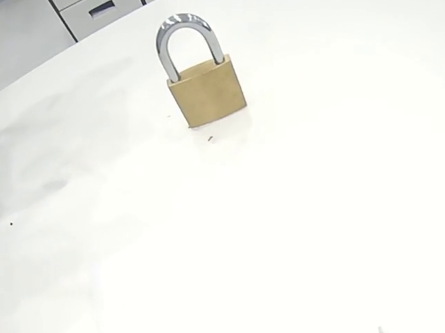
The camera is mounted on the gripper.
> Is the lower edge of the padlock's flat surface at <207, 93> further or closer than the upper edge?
further
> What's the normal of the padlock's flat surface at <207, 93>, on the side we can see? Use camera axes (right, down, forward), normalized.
(0.09, 0.56, -0.82)
